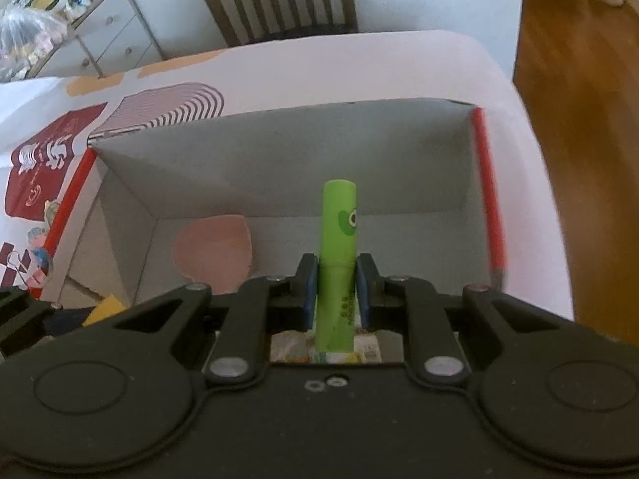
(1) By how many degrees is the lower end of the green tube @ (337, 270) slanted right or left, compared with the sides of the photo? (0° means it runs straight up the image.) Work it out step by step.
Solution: Ends: lower (333, 360); upper (341, 179)
Result: left by 2°
